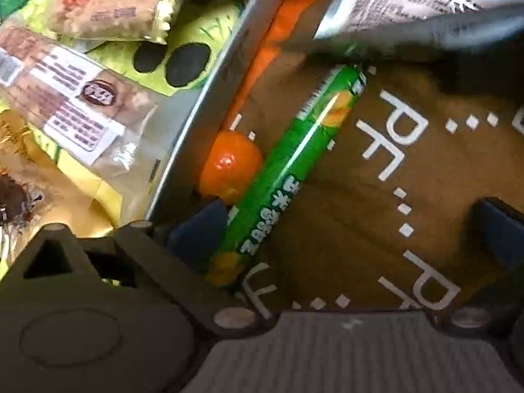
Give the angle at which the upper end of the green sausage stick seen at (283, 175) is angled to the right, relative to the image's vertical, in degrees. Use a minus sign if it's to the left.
33
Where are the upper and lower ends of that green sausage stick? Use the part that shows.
(356, 65) and (212, 284)
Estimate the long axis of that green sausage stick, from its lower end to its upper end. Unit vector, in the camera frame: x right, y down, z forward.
[0.55, -0.83, 0.04]
